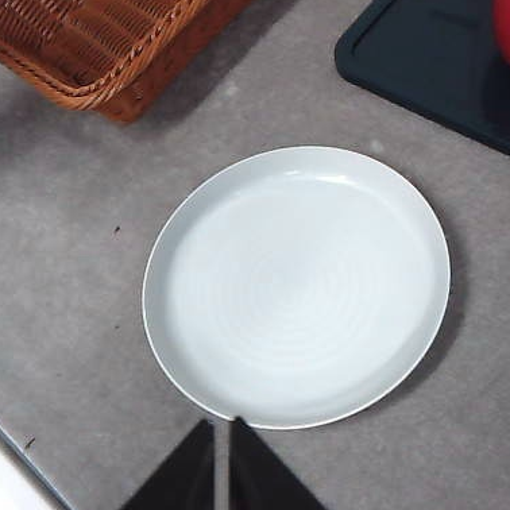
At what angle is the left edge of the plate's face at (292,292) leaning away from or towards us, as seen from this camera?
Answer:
12° away
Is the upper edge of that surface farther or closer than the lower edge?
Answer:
farther
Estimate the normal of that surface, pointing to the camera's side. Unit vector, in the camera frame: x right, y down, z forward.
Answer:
[-0.25, -0.45, -0.86]
